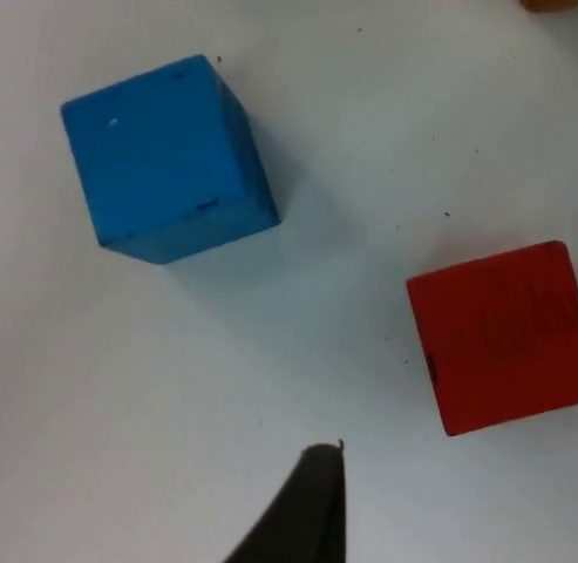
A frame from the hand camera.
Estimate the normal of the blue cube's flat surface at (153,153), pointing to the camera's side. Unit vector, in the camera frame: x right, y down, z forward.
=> x=-0.20, y=-0.11, z=-0.97
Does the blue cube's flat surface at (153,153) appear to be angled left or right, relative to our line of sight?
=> Left
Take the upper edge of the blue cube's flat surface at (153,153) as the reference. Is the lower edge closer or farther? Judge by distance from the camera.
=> Closer
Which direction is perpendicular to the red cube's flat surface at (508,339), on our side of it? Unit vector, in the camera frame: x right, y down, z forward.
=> x=-0.19, y=-0.13, z=-0.97
